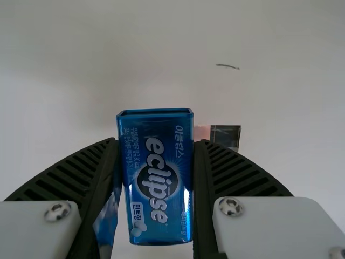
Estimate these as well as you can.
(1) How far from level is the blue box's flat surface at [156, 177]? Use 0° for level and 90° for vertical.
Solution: 11°
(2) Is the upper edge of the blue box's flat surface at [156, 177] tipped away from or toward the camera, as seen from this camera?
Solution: toward the camera
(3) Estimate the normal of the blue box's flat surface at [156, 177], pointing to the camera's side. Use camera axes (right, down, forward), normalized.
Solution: [0.01, 0.20, -0.98]
